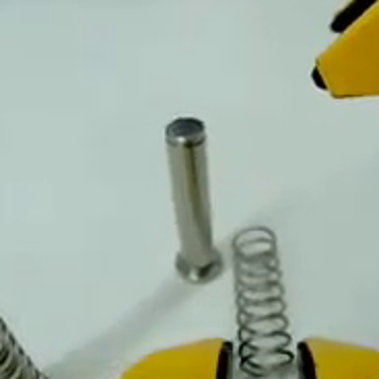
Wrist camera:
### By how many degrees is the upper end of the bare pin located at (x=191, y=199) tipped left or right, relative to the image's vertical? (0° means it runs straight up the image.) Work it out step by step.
Ends: upper (x=183, y=117); lower (x=200, y=280)
Result: 6 degrees left

